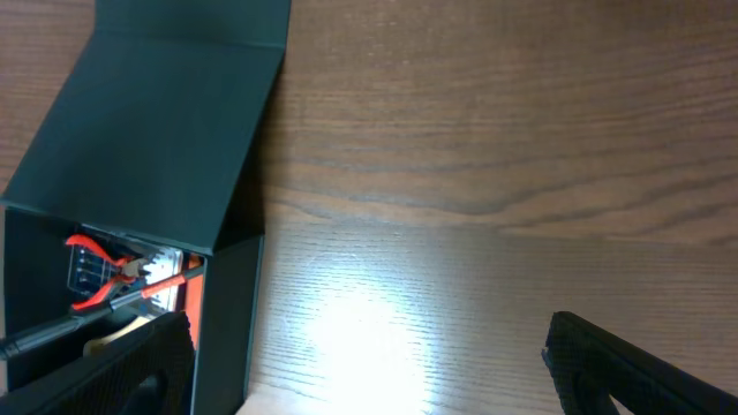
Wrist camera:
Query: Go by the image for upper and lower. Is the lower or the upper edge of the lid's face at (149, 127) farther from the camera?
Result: upper
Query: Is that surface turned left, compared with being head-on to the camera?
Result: yes
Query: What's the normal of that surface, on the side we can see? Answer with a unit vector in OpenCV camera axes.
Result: [-0.11, -0.31, -0.94]
